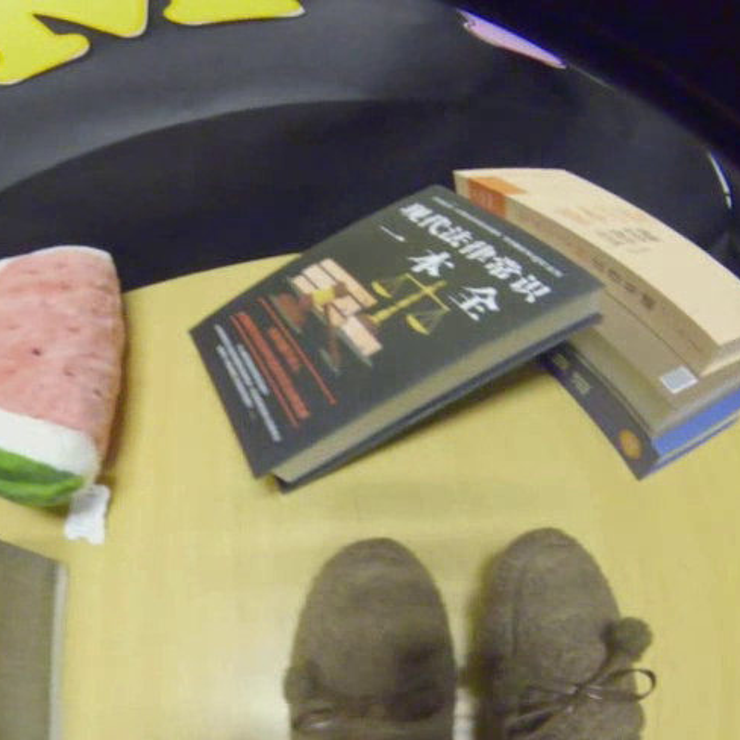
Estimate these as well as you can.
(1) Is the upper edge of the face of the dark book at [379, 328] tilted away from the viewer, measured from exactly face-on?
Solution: Yes.
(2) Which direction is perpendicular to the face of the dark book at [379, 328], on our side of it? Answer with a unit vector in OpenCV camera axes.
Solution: [-0.34, -0.49, -0.80]
